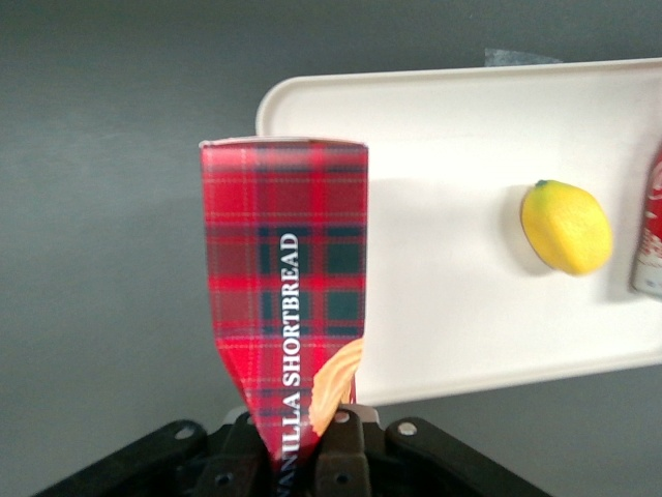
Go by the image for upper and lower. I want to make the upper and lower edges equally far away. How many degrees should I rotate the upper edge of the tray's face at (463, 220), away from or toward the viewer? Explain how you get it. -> Normal (right, down, forward): [0.13, 0.17, -0.98]
Result: Turn it away from the viewer by 7 deg
